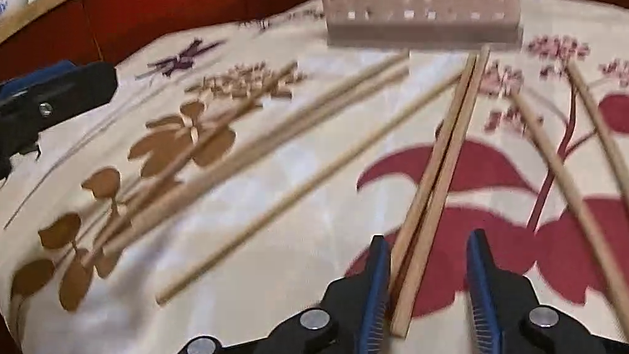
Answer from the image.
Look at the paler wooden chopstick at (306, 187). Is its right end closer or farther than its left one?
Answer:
farther
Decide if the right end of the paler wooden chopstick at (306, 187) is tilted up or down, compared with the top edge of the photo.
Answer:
up
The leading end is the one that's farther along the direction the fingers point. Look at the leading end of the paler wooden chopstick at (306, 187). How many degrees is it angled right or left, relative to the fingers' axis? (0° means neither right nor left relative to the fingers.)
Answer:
41 degrees right
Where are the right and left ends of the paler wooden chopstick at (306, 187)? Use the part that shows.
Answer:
(461, 75) and (159, 304)
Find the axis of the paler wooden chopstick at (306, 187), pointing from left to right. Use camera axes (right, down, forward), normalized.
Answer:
[0.75, -0.55, 0.36]
